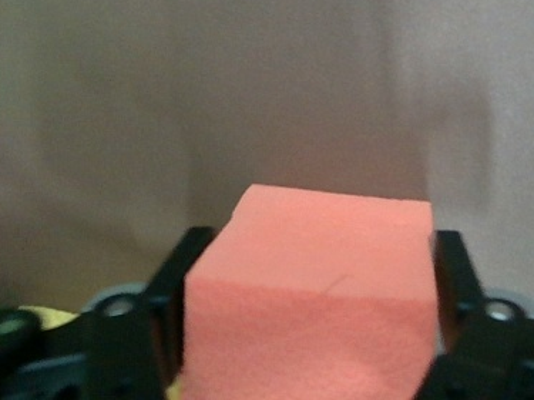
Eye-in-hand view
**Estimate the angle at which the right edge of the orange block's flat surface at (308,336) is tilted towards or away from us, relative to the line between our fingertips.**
1 degree towards us

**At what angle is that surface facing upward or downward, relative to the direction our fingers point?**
1 degree downward

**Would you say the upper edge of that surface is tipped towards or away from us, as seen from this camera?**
towards us

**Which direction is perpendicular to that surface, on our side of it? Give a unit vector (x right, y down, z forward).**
(-0.18, 0.33, -0.93)

